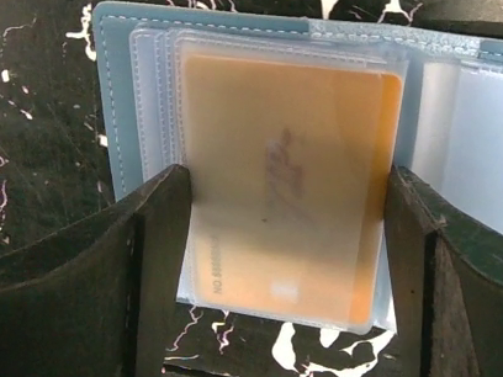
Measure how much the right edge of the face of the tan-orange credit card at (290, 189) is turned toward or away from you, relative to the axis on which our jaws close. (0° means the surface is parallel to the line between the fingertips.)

toward by 9 deg

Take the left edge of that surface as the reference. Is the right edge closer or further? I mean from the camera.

closer

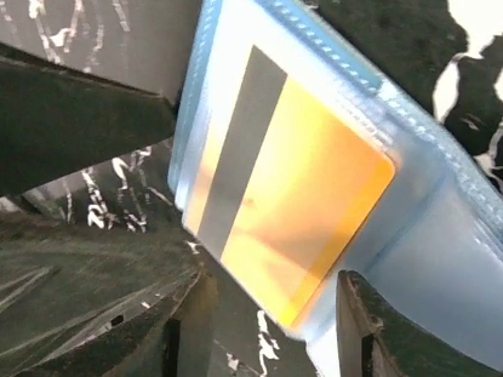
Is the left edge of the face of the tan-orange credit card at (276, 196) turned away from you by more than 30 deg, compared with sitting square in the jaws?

yep

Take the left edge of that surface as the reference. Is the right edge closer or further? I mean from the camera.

closer

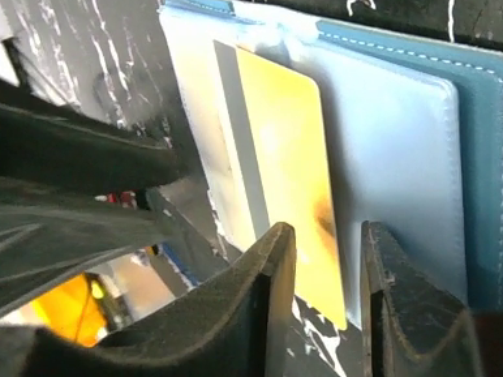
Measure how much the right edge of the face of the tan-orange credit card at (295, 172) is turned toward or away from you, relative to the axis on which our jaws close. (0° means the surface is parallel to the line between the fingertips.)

toward by 50 deg

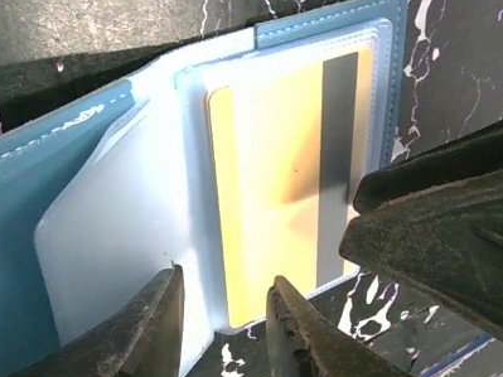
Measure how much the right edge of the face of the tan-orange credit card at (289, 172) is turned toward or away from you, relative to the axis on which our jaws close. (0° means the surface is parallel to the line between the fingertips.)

away by 31 deg

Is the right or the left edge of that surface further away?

right

